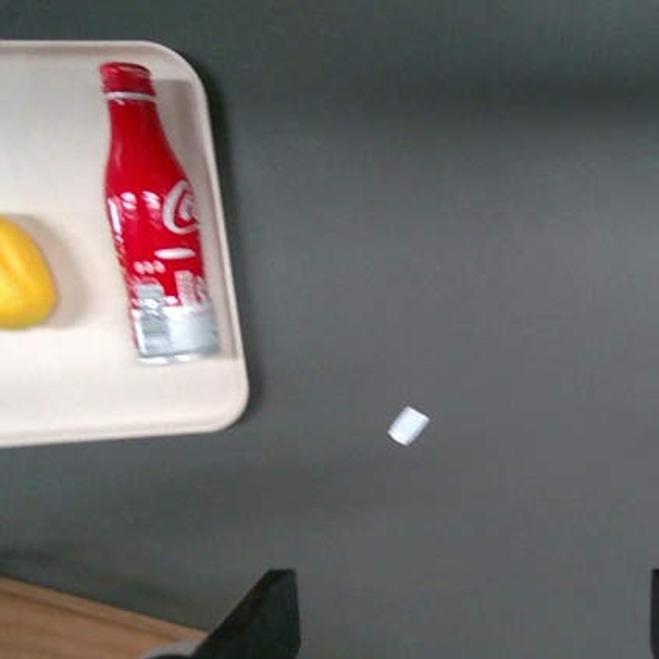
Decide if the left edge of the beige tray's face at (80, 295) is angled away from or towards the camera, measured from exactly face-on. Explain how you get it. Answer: Normal (right, down, forward): x=-0.18, y=0.15, z=-0.97
Result: away from the camera
